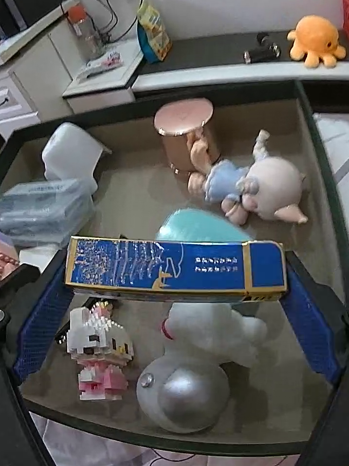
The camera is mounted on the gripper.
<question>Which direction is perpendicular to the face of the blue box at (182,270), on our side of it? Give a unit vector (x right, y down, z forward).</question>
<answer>(0.03, -0.44, -0.90)</answer>
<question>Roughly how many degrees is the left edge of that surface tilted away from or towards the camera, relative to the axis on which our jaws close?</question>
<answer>1 degree towards the camera</answer>
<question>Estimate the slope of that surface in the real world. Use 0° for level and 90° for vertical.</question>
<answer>18 degrees</answer>
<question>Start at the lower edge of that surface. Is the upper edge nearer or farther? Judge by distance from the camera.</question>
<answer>farther</answer>
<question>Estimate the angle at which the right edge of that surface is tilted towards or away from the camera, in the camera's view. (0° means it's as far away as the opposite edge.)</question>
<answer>3 degrees away from the camera</answer>
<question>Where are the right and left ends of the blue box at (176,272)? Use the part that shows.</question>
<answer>(286,273) and (66,262)</answer>
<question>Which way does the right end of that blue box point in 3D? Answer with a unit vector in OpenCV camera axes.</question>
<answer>(1.00, 0.05, 0.01)</answer>
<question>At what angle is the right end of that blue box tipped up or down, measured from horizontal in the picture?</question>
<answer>3 degrees down</answer>
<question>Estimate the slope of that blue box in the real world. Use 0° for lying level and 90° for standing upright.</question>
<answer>17 degrees</answer>
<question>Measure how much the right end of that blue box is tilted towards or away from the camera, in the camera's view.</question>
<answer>1 degree away from the camera</answer>
